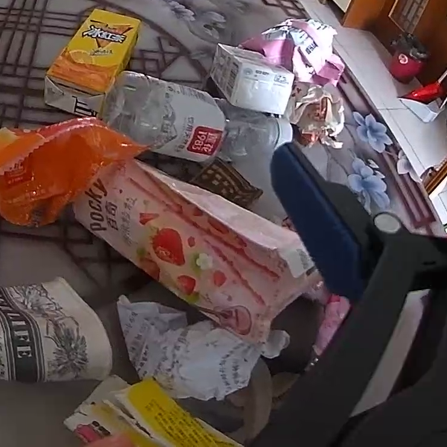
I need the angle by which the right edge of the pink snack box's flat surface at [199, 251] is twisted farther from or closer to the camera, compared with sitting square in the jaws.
closer by 37°
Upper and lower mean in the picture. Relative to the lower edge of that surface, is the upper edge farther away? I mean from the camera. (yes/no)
no
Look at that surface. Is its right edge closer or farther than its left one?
closer
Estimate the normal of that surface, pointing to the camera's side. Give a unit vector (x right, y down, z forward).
(-0.35, 0.20, -0.91)
